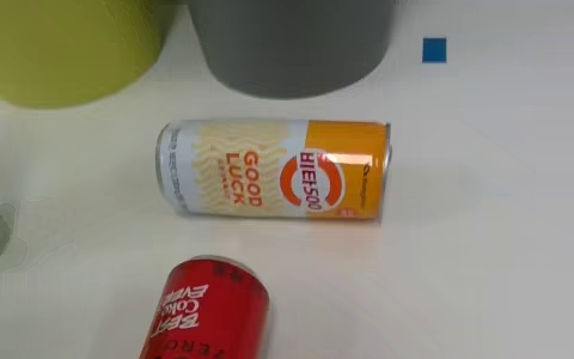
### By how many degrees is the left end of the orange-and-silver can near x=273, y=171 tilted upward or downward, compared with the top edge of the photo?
2 degrees up

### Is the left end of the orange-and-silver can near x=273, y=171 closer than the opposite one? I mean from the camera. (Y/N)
N

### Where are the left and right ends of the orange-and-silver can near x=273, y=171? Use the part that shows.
x=156, y=167 and x=388, y=176

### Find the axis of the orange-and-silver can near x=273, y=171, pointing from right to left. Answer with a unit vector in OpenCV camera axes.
[-0.98, -0.04, 0.18]

